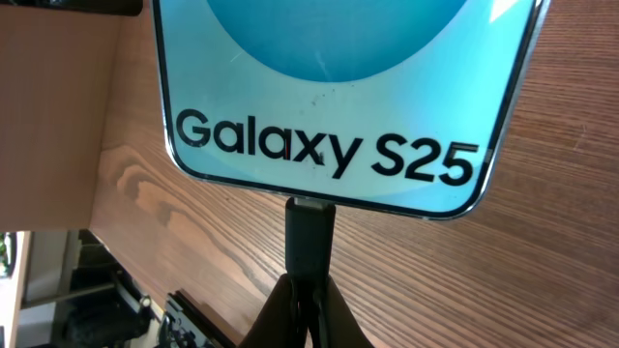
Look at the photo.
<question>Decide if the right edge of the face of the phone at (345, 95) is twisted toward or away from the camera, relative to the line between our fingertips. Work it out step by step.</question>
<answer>Normal (right, down, forward): (-0.19, 0.37, -0.91)
Line between the fingertips: (1.00, 0.01, 0.00)
Result: toward</answer>
